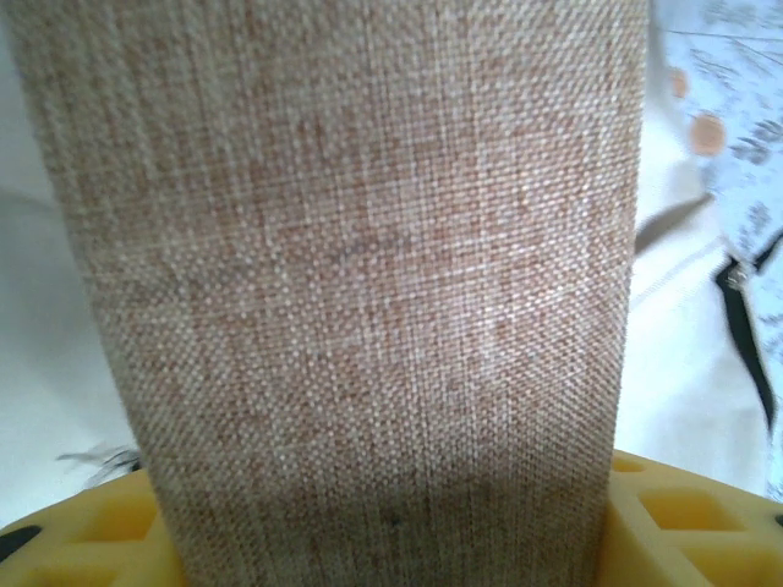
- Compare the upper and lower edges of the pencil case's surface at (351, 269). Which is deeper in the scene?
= The lower edge.
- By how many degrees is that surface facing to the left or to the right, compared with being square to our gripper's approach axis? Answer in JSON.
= {"direction": "right", "degrees": 7}
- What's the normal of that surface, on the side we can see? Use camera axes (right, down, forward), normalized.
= (0.11, 0.20, -0.97)
